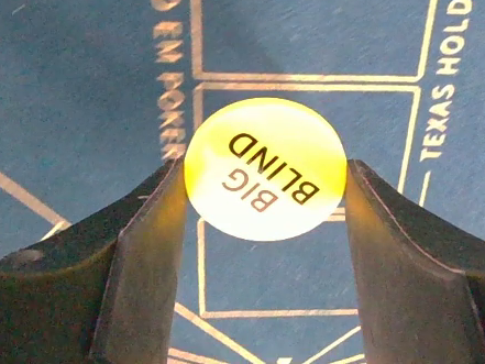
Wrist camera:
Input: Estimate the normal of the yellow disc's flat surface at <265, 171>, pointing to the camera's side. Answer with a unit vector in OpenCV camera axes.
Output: [-0.04, 0.52, -0.85]
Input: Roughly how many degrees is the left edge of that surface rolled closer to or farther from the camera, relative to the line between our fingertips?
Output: 2 degrees closer
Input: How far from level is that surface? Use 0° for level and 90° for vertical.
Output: 2 degrees
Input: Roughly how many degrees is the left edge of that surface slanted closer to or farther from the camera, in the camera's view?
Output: 0 degrees
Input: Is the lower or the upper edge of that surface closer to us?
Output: upper
